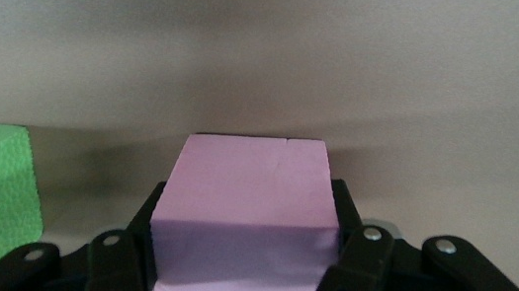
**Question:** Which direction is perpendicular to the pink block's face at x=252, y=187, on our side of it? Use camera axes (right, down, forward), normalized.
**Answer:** (0.02, -0.88, -0.48)

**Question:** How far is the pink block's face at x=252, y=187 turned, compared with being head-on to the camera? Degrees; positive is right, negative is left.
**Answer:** 1

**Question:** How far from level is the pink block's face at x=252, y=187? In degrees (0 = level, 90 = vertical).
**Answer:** 90 degrees

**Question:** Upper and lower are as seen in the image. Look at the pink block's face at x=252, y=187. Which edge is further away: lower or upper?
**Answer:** upper

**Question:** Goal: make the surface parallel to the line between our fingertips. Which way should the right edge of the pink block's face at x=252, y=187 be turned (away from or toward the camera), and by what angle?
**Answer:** turn it toward the camera by 3 degrees

